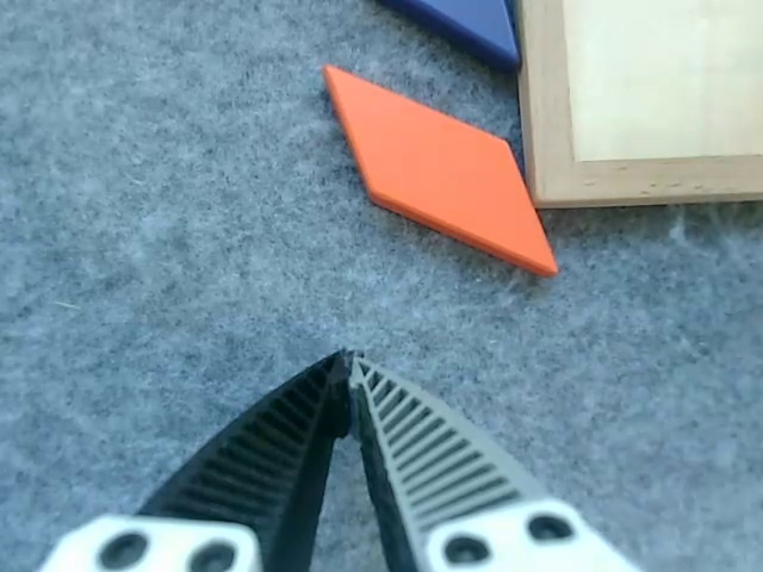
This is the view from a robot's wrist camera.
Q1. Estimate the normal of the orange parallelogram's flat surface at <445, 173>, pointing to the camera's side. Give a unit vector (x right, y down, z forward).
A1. x=0.08, y=-0.25, z=-0.96

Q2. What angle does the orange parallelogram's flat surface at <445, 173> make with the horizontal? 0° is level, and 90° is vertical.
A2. 11 degrees

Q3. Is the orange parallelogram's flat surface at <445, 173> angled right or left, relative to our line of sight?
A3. Right

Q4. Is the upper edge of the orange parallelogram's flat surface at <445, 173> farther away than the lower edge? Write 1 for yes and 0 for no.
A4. 1

